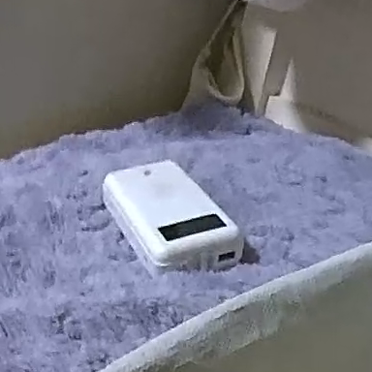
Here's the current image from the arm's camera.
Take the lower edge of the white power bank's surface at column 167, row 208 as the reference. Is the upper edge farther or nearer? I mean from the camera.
Farther.
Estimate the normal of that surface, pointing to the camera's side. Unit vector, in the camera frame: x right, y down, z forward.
[-0.01, -0.90, -0.44]
